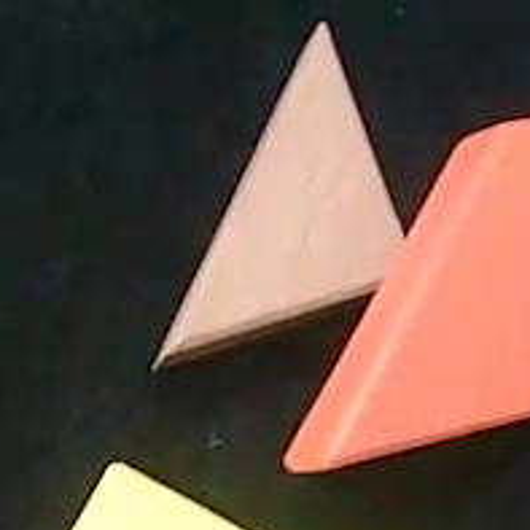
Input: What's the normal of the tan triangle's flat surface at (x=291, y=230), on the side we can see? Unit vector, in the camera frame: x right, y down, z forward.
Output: [0.21, -0.40, -0.89]
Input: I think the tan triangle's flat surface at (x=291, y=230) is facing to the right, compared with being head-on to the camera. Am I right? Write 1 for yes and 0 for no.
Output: 1
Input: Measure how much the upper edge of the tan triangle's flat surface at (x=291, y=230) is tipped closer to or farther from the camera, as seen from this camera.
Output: 26° farther from the camera
